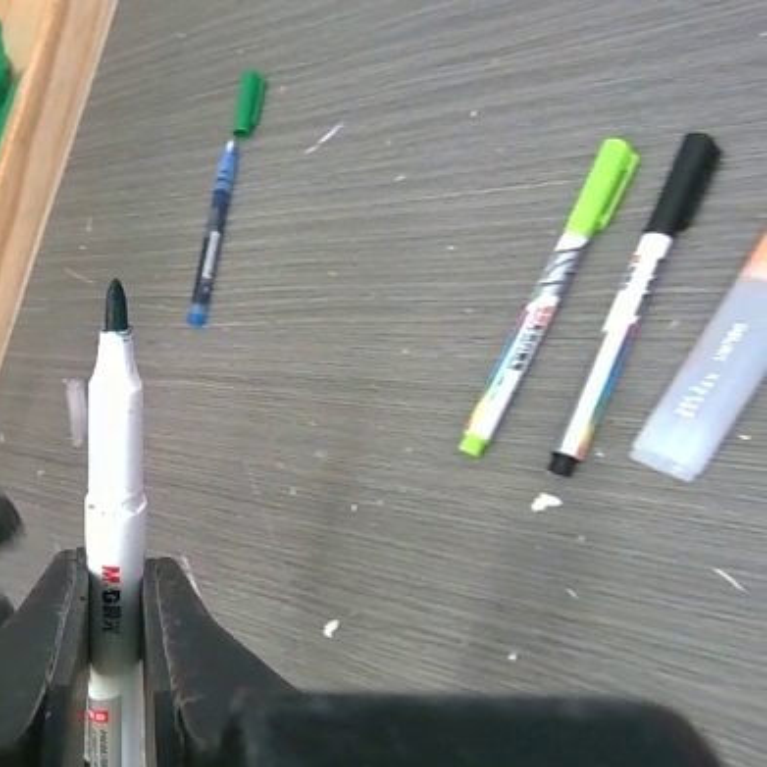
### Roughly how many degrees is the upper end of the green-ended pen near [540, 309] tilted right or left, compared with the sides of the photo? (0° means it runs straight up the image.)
right by 27 degrees

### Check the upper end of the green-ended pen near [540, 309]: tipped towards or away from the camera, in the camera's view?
away

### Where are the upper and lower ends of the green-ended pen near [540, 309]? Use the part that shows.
[626, 142] and [466, 453]

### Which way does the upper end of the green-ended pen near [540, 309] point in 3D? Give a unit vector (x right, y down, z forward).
(0.42, -0.89, 0.16)

